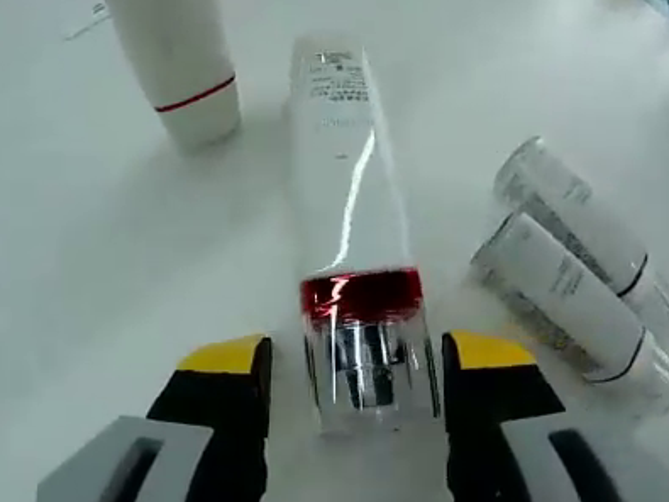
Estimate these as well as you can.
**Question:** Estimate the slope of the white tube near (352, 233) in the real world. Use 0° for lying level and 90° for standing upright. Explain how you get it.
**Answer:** Ends: upper (330, 36); lower (376, 429)
Axis, lower to upper (right, down, forward): [-0.09, -0.96, 0.28]
Up: [0.04, -0.36, -0.93]
Result: 4°

